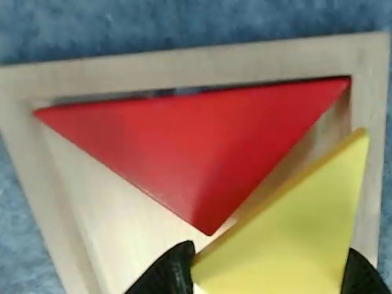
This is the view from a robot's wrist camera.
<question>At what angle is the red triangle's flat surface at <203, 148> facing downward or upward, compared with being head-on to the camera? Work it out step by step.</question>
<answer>Normal (right, down, forward): [-0.24, 0.30, -0.92]
Result: down by 18 degrees</answer>
